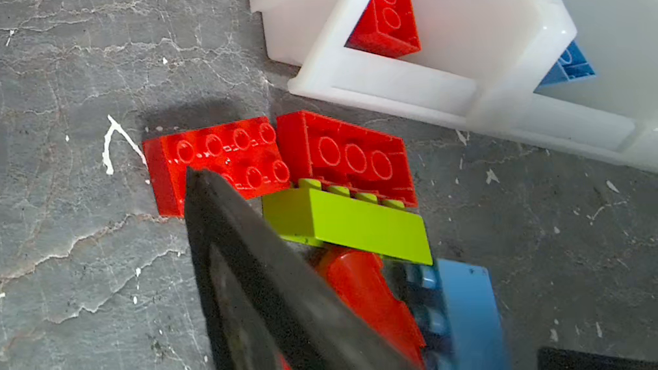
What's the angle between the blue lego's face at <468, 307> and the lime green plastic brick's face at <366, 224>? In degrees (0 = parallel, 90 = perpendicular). 2 degrees
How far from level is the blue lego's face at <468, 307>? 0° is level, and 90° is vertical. 3 degrees
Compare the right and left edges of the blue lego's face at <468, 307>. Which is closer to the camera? Left
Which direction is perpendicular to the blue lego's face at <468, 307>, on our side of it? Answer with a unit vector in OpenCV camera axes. x=0.73, y=-0.08, z=-0.67
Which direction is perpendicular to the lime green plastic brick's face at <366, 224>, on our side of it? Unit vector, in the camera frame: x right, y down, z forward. x=0.73, y=-0.11, z=-0.68
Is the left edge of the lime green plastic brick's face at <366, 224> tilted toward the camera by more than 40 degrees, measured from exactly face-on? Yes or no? Yes
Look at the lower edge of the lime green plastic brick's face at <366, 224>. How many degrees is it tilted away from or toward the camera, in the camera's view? 6 degrees toward
